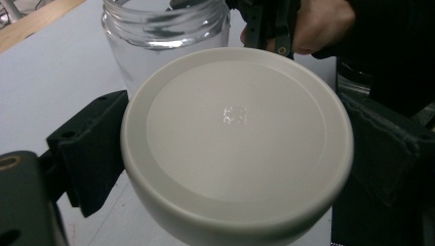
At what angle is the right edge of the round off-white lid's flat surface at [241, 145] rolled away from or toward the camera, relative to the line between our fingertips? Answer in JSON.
{"direction": "toward", "degrees": 1}
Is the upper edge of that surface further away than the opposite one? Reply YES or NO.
YES
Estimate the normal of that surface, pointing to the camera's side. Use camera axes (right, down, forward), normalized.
x=-0.02, y=-0.55, z=-0.83
